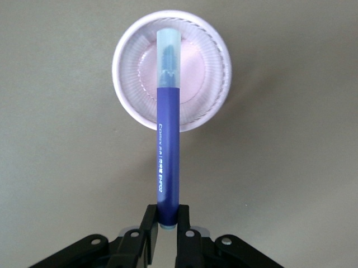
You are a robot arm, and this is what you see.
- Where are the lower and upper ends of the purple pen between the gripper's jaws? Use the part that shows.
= (166, 229) and (169, 28)
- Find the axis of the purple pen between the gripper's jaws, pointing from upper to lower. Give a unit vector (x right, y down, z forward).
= (-0.02, 0.99, 0.11)
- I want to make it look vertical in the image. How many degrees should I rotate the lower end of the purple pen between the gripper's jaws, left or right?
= turn it 1 degree right
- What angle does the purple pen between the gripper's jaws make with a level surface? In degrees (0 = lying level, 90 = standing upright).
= 12 degrees
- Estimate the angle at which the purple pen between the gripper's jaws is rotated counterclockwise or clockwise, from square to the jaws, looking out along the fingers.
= 2 degrees clockwise
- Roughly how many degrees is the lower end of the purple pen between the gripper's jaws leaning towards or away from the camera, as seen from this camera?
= 7 degrees away from the camera
